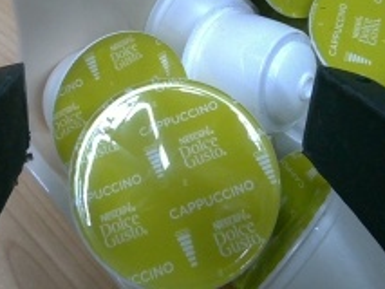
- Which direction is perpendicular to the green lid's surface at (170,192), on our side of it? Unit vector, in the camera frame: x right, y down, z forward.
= x=0.09, y=-0.12, z=-0.99
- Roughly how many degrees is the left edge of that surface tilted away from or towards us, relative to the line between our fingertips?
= 4 deg away
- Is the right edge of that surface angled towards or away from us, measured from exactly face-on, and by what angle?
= 2 deg away
